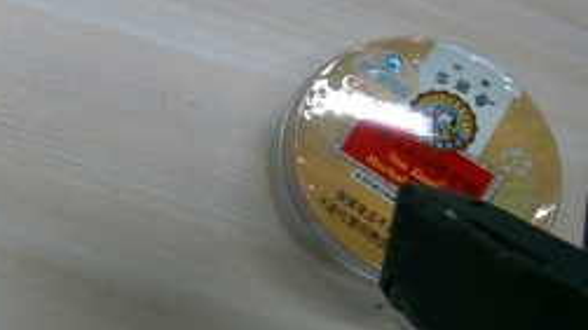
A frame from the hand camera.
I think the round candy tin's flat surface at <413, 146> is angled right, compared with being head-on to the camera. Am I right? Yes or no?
yes
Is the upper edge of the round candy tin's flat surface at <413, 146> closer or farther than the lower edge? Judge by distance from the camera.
farther
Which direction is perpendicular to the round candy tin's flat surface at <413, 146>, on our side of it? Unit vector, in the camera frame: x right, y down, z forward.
(0.31, -0.25, -0.92)
